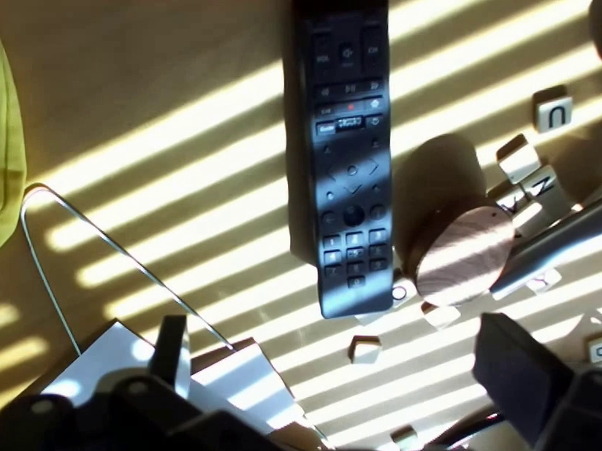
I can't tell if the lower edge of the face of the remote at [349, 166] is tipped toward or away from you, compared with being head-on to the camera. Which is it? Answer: Away.
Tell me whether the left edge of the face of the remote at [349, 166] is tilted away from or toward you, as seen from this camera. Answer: Toward.
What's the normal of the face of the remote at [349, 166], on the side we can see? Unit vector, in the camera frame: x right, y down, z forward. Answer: x=0.16, y=0.36, z=-0.92
